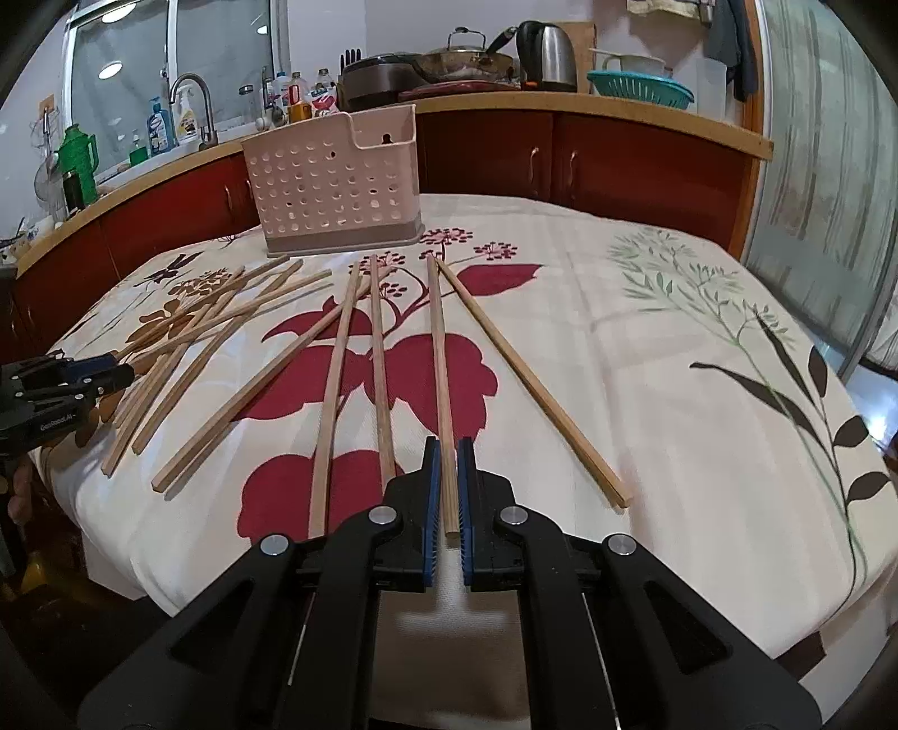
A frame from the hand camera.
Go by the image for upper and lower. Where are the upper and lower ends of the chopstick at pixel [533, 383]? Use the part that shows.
[435, 260] and [624, 508]

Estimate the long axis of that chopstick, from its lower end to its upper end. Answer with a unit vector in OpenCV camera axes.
(-0.33, -0.60, 0.72)

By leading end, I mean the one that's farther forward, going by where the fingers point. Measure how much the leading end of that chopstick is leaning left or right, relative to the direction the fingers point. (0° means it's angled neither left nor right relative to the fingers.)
Left by 21 degrees.

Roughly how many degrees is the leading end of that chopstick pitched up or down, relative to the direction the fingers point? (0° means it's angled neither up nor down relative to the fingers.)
Up by 25 degrees.

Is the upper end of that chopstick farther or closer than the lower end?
Farther.

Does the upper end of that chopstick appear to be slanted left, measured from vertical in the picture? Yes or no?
Yes.

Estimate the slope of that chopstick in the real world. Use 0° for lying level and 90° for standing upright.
0 degrees.

